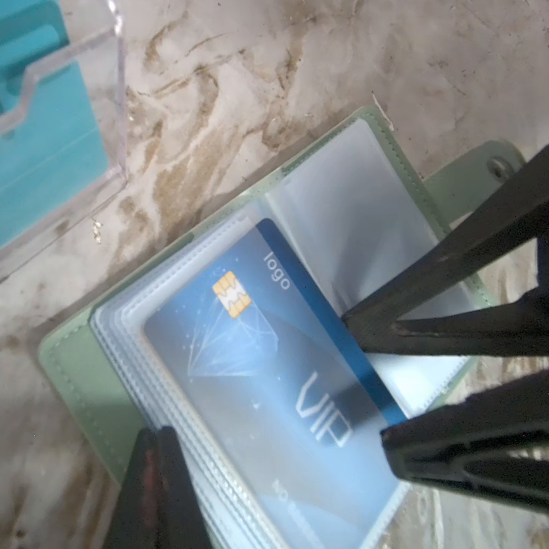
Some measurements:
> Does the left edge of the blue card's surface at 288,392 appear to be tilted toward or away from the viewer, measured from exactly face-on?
Toward
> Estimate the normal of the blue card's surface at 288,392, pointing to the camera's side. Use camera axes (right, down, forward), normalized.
x=0.56, y=-0.17, z=-0.81
